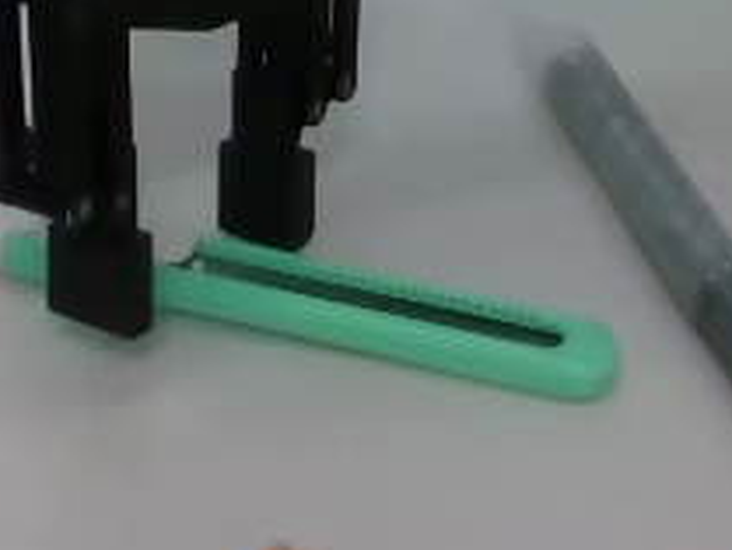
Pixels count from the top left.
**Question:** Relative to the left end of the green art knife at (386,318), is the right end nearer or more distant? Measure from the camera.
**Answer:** Nearer

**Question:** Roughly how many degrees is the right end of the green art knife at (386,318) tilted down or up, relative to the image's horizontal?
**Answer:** Down by 13°

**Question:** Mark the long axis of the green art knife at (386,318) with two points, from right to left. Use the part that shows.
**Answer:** (619,371) and (155,267)

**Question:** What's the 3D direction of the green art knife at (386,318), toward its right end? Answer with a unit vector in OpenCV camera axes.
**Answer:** [0.95, 0.20, -0.26]

